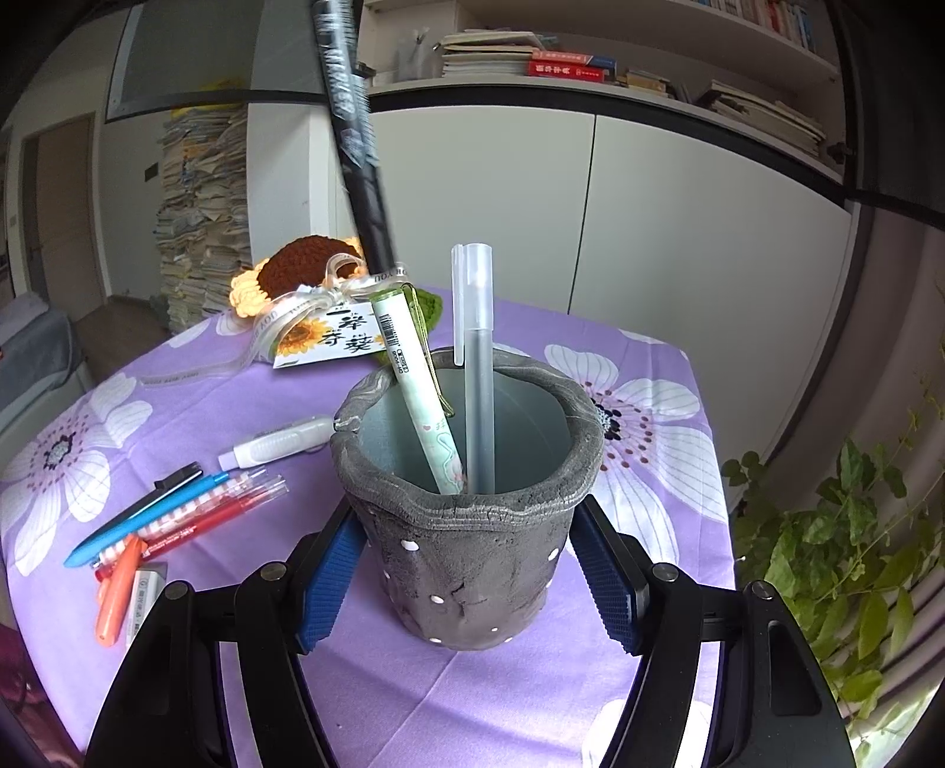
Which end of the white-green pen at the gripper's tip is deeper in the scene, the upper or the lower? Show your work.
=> Ends: upper x=387, y=271; lower x=454, y=496
Axis, lower to upper (right, down, forward): x=-0.25, y=-0.95, z=-0.20
Result: The lower end
